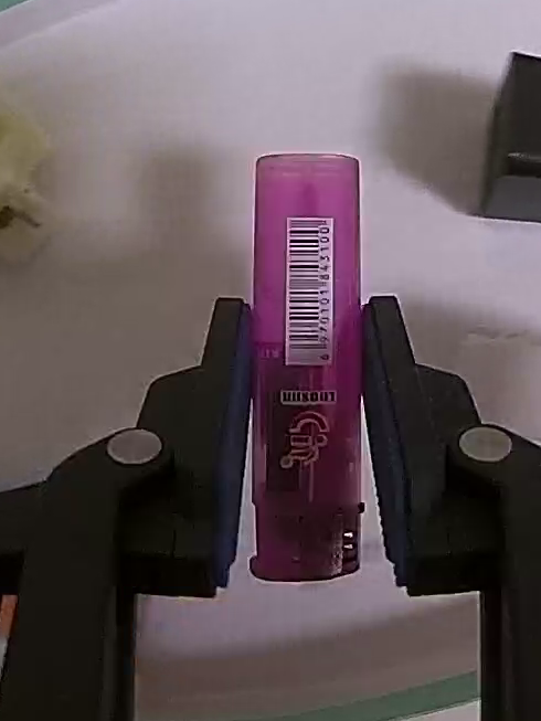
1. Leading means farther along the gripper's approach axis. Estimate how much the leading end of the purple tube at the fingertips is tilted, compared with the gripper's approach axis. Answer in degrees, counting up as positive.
62
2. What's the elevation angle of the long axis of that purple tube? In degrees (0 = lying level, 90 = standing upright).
9°
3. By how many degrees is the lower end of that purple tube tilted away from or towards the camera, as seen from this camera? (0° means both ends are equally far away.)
away by 7°
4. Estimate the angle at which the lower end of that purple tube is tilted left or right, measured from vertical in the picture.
left by 2°
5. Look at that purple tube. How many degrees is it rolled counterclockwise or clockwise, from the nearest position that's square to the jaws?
clockwise by 2°
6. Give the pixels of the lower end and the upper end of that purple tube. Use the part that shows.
(299, 581) and (313, 154)
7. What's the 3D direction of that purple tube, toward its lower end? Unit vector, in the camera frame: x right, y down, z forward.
x=-0.03, y=0.99, z=0.10
